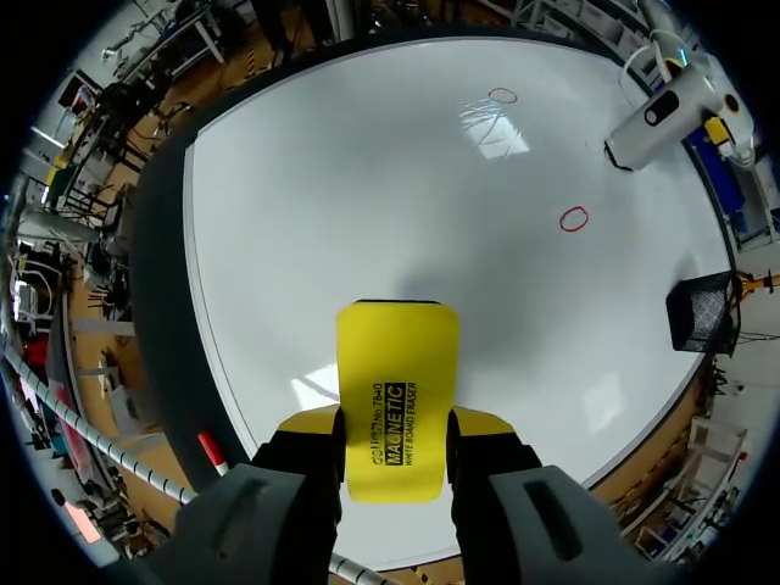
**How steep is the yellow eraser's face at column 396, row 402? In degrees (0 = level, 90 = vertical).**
6 degrees

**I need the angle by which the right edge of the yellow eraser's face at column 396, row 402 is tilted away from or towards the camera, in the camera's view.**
1 degree away

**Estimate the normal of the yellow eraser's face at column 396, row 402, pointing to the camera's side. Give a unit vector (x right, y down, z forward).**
(0.00, -0.04, -1.00)

